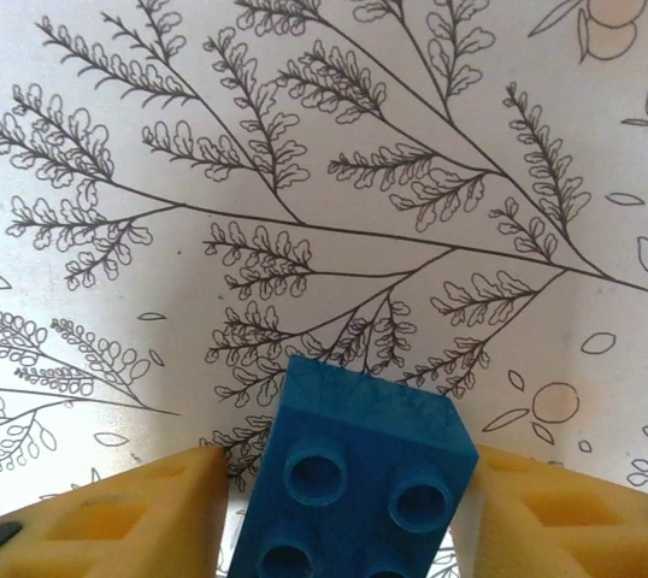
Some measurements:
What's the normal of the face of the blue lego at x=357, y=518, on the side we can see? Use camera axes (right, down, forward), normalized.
(-0.06, 0.25, -0.97)
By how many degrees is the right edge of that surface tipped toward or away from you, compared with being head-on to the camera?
0 degrees.
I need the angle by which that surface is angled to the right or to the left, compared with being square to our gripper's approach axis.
3 degrees to the left.
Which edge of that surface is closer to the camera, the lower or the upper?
The upper edge.
